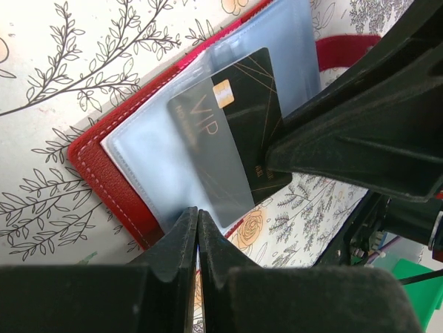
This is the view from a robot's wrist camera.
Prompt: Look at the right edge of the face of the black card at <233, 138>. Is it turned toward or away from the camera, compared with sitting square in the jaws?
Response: away

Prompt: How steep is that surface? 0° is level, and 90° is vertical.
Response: 12°

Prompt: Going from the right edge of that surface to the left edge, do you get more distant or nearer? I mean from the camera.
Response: nearer

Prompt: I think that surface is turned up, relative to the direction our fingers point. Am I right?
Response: yes

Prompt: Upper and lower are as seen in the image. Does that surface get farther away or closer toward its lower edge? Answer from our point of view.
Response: farther away

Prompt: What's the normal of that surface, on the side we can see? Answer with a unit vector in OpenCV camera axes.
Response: (0.55, 0.33, -0.77)

